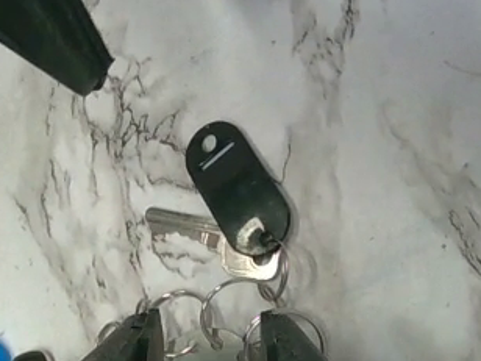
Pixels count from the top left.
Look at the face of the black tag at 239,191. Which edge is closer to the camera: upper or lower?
Lower

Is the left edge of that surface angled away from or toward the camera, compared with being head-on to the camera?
Away

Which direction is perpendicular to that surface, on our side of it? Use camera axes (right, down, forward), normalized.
[-0.47, -0.19, -0.86]

